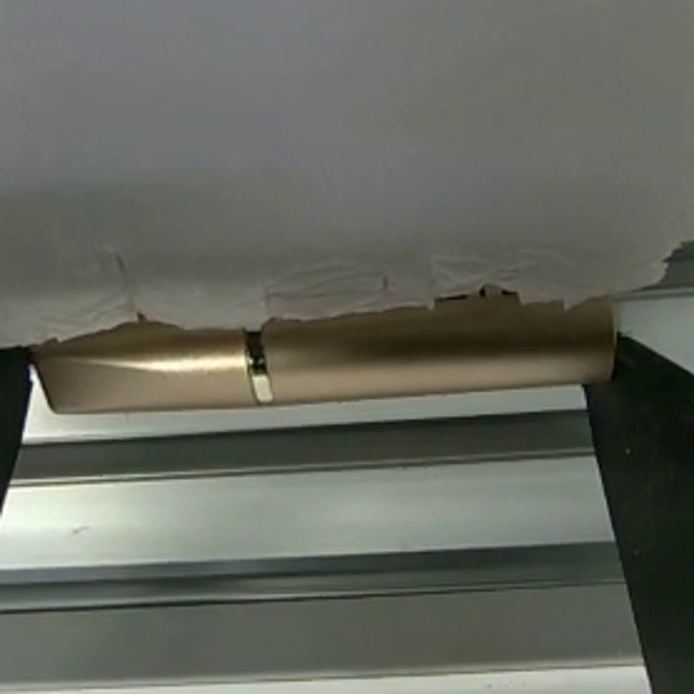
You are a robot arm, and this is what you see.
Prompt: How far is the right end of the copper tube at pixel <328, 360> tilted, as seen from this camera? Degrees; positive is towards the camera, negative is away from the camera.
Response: 5

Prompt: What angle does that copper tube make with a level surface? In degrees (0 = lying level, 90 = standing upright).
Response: 3°.

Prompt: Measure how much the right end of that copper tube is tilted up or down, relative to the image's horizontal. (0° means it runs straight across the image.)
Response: Up by 5°.

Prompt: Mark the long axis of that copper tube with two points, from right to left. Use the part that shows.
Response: <614, 333> and <37, 387>

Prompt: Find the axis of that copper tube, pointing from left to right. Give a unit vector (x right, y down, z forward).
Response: (0.99, -0.09, -0.07)

